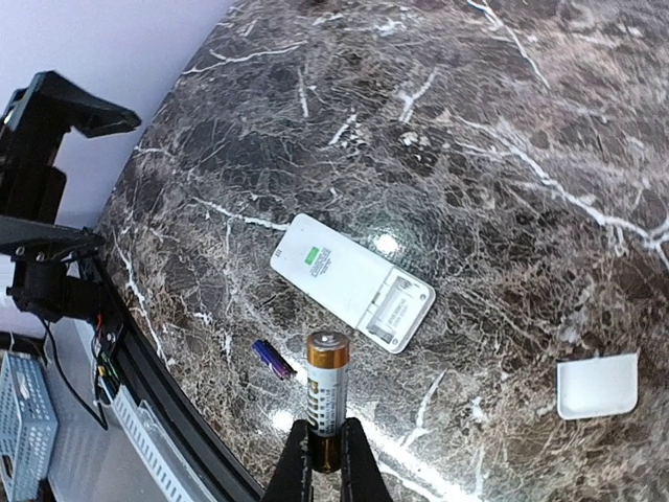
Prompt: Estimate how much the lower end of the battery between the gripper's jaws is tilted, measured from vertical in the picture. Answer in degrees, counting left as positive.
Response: 3

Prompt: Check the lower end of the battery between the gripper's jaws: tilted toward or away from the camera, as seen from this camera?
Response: away

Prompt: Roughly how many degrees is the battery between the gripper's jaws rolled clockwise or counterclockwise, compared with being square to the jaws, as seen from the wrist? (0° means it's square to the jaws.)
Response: 3° clockwise

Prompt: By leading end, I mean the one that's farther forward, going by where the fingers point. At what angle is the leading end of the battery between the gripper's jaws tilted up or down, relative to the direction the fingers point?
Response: 74° up

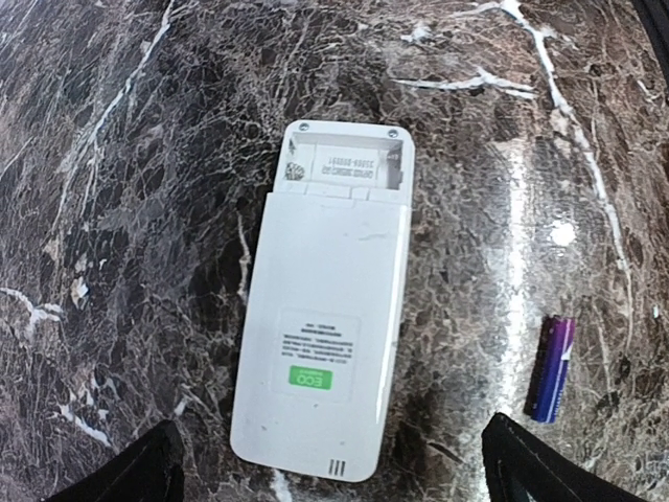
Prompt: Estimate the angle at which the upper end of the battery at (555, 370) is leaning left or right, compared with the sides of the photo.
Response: 11° right

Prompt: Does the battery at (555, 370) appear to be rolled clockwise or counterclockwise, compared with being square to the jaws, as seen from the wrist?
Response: clockwise

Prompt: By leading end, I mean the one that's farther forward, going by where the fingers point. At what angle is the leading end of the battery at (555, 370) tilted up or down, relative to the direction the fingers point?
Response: 56° up

